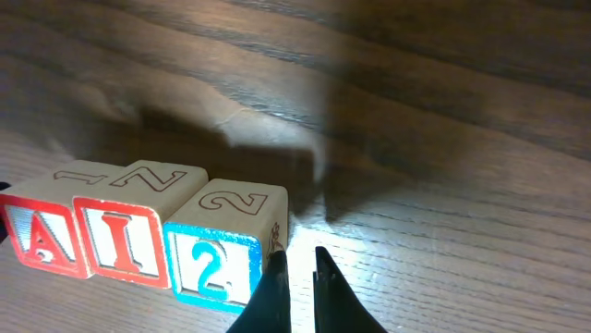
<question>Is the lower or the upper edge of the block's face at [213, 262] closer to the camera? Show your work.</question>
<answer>Normal (right, down, forward): x=-0.19, y=0.33, z=-0.92
Result: upper</answer>
